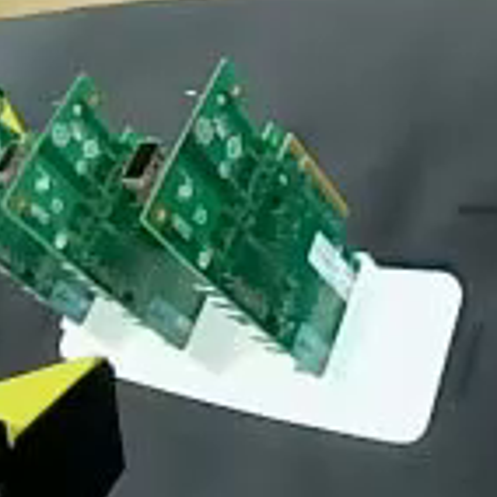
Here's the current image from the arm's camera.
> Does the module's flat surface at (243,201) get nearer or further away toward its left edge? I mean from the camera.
nearer
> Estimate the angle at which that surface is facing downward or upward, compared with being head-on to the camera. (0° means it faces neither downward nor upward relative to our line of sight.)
9 degrees down
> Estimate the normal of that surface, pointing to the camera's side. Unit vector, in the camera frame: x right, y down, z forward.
x=0.79, y=0.13, z=-0.61
